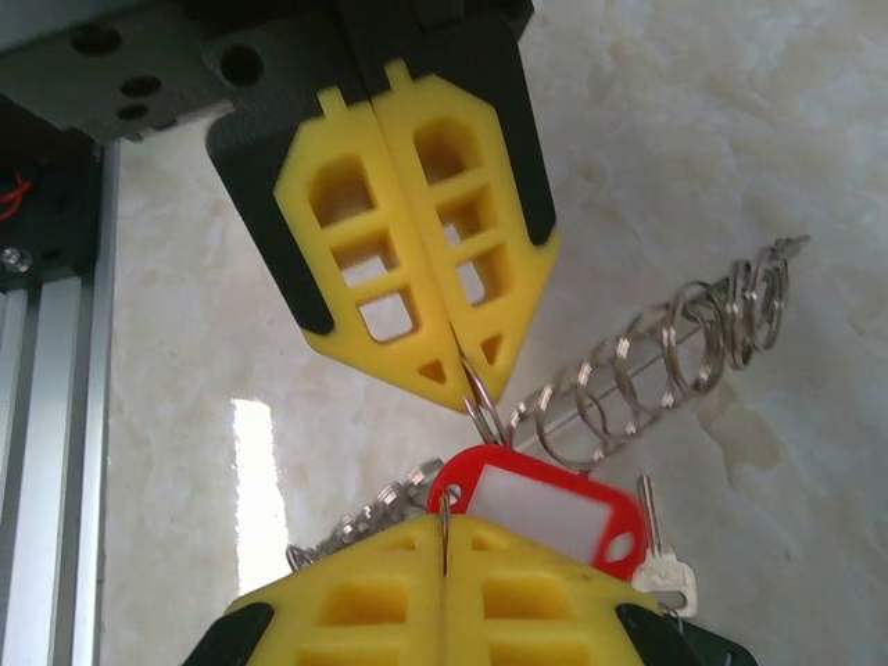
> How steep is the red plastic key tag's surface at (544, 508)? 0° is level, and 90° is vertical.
32°
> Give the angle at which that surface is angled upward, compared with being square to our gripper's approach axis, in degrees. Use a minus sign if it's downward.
24
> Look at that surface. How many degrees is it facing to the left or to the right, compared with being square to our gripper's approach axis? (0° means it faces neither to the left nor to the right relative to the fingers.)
18° right
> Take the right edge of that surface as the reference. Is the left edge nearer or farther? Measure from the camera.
Nearer
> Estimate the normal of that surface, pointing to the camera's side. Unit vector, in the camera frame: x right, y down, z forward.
x=0.28, y=0.01, z=-0.96
